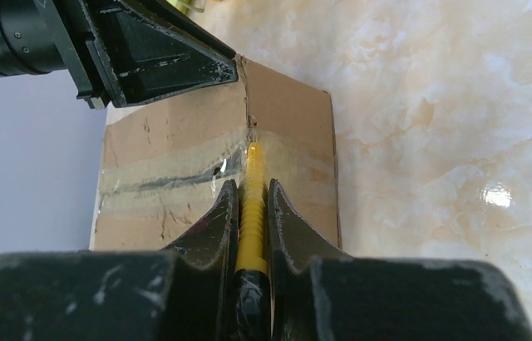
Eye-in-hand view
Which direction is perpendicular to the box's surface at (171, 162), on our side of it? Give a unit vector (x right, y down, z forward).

(-0.70, -0.04, -0.71)

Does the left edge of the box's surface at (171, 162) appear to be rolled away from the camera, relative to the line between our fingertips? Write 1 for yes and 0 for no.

1

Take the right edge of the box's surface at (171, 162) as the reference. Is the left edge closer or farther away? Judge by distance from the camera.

farther away

